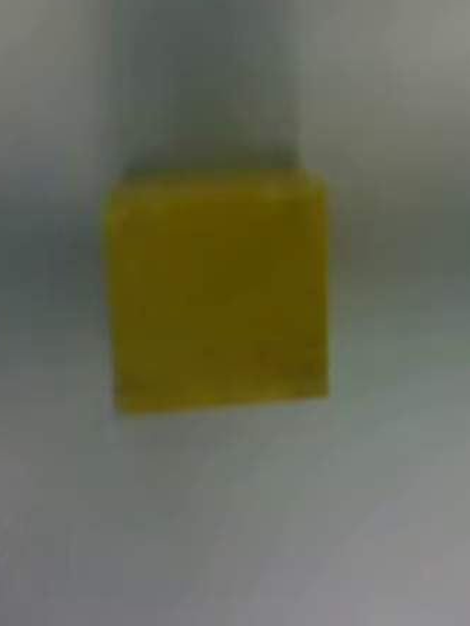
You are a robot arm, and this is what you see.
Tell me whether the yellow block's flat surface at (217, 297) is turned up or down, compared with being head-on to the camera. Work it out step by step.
Normal (right, down, forward): [0.06, 0.20, -0.98]
Result: down
